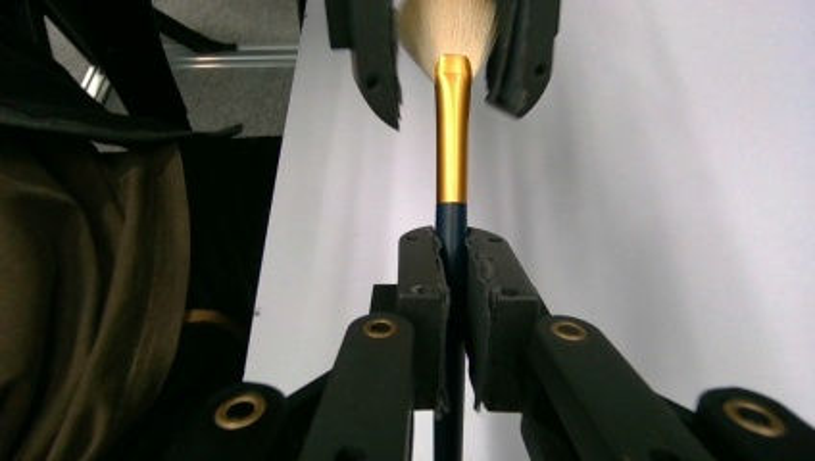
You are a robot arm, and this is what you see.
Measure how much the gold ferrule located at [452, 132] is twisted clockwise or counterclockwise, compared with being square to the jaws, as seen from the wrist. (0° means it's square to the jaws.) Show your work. Ends: upper [452, 56]; lower [452, 202]
Axis, lower to upper (right, down, forward): (-0.02, -0.97, -0.24)
Fingers: (-0.01, -0.31, 0.95)
Result: counterclockwise by 2°
